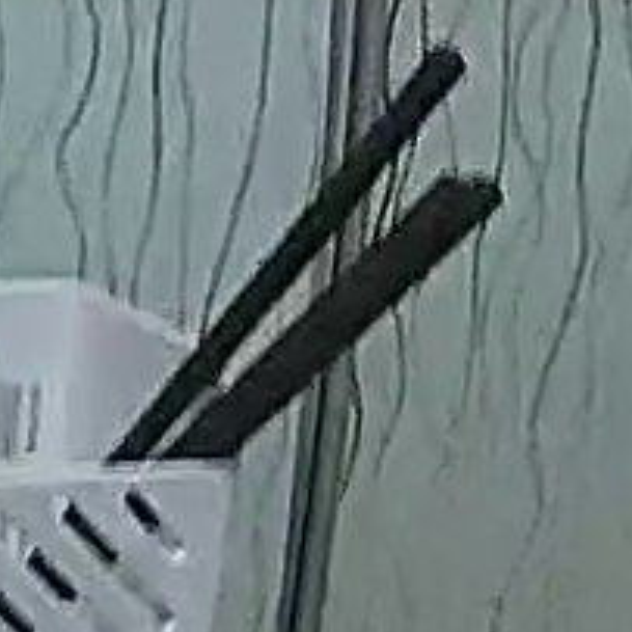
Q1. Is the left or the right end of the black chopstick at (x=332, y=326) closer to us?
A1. Right.

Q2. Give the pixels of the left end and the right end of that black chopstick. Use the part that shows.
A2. (x=177, y=473) and (x=485, y=179)

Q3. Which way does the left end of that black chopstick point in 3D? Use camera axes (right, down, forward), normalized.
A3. x=-0.69, y=0.65, z=0.32

